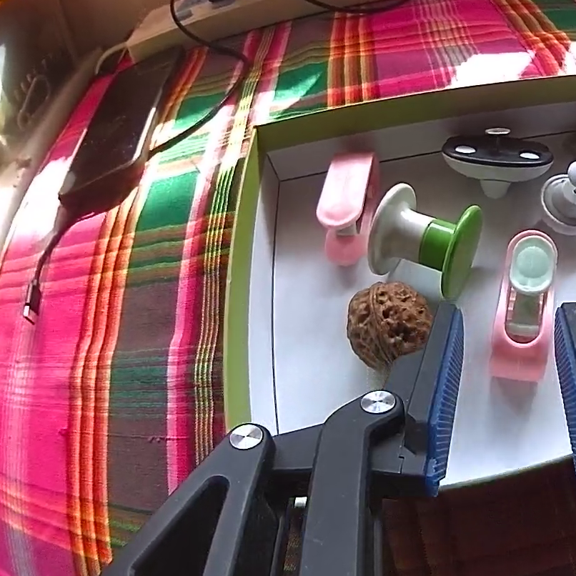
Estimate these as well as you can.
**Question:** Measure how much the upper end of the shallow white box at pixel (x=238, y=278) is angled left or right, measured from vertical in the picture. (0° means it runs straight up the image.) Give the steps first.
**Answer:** Ends: upper (x=259, y=130); lower (x=238, y=427)
Result: right by 4°

